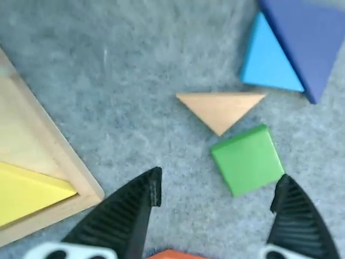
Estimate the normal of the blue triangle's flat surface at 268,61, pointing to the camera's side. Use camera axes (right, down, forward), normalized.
(-0.07, 0.39, -0.92)
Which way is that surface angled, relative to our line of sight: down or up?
Down.
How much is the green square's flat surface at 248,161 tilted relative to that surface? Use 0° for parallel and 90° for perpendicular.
4°.
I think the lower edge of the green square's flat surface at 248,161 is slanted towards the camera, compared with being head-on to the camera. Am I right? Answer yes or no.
No.
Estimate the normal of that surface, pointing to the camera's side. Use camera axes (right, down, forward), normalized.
(-0.06, 0.33, -0.94)
